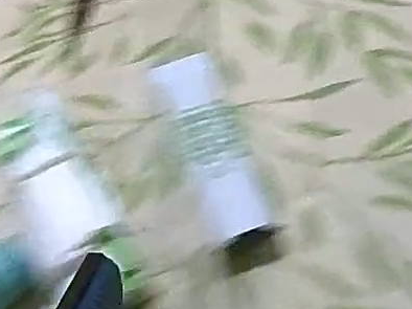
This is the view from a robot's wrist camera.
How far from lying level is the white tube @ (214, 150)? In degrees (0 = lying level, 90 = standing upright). 6 deg
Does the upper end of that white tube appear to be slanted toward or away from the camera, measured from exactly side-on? Away from the camera
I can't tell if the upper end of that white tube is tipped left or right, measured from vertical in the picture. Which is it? Left
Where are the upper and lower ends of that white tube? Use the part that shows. (179, 57) and (251, 243)
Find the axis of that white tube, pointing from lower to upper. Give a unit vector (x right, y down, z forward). [-0.23, -0.61, 0.76]
